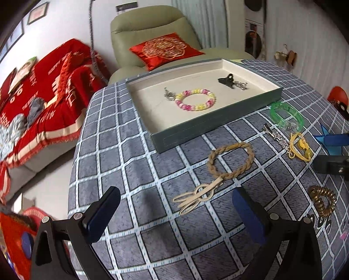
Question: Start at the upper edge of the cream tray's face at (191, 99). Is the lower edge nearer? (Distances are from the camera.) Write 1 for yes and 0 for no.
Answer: 1

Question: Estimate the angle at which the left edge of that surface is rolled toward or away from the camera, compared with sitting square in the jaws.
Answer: Away by 8°

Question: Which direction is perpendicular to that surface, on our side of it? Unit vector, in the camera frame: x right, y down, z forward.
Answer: (-0.13, -0.66, -0.74)

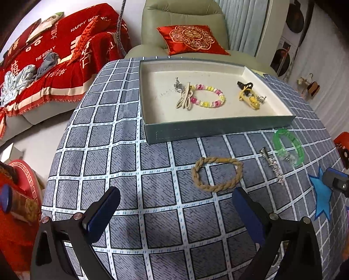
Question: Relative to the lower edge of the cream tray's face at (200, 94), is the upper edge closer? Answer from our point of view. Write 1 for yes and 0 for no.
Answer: 0

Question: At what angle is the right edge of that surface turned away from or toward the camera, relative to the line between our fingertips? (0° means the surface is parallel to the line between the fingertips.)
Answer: Away by 3°

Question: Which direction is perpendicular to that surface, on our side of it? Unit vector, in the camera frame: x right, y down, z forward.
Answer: (0.06, -0.60, -0.80)

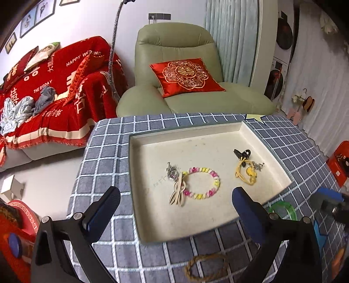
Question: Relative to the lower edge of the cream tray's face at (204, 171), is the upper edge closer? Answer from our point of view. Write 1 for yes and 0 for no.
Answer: 0

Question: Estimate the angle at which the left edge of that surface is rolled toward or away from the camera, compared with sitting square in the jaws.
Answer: Toward by 1°

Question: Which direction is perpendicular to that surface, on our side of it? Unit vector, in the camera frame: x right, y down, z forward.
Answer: (0.03, -0.75, -0.66)

